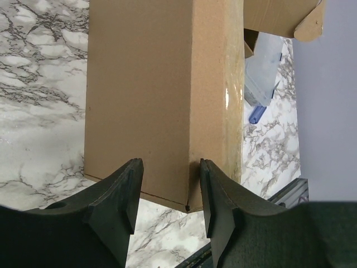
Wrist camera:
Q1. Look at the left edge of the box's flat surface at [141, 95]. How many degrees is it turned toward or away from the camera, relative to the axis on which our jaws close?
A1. Away by 45 degrees

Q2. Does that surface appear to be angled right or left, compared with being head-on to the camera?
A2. Left

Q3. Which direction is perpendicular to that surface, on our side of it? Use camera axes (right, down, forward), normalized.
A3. x=-0.72, y=-0.05, z=-0.70

